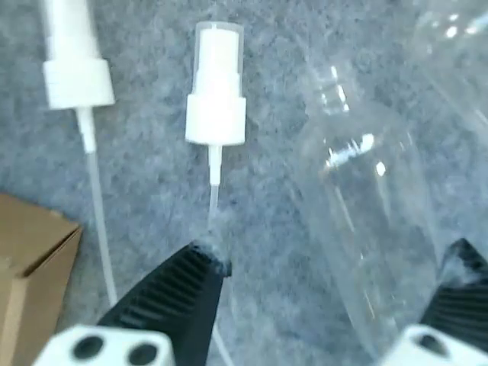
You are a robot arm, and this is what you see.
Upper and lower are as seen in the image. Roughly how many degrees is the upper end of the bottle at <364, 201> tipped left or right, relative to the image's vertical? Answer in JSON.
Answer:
{"direction": "left", "degrees": 12}
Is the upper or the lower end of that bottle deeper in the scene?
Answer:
Lower.
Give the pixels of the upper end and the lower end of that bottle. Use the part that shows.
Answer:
<333, 61> and <398, 355>
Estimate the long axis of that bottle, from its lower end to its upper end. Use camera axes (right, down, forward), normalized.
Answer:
[-0.29, -0.92, -0.25]
